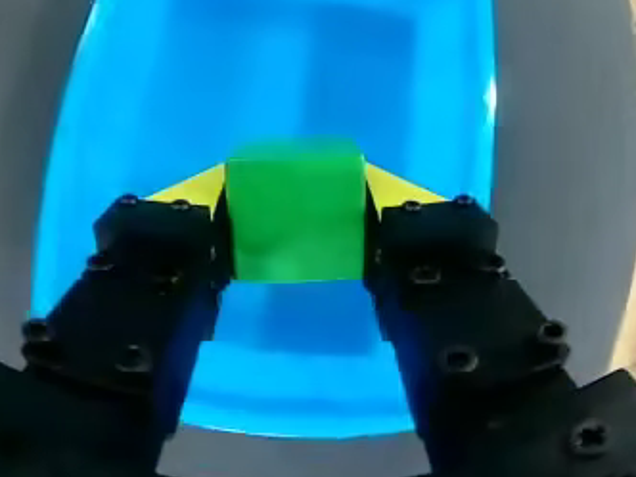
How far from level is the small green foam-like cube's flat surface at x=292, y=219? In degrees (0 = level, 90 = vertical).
14°.
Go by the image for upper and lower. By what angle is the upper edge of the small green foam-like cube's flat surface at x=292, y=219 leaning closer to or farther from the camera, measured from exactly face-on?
19° closer.
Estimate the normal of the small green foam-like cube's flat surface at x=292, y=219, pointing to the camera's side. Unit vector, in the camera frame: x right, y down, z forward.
[0.04, 0.37, -0.93]
